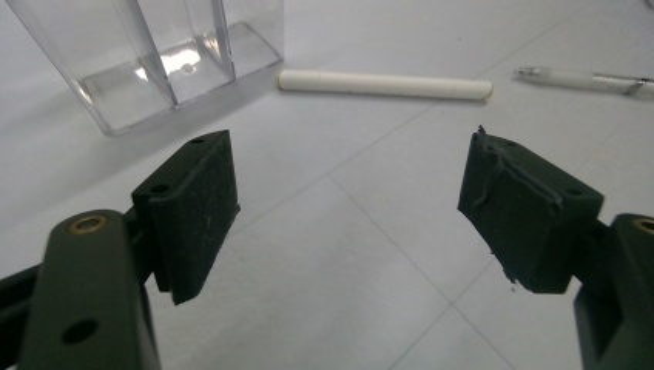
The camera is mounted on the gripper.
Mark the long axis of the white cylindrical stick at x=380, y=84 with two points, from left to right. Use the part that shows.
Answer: x=278, y=79 and x=491, y=91
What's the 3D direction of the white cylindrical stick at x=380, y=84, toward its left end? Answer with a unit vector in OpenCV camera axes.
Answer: x=-1.00, y=-0.04, z=-0.06
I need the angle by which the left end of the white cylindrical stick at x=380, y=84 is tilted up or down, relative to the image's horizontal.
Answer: 3 degrees up
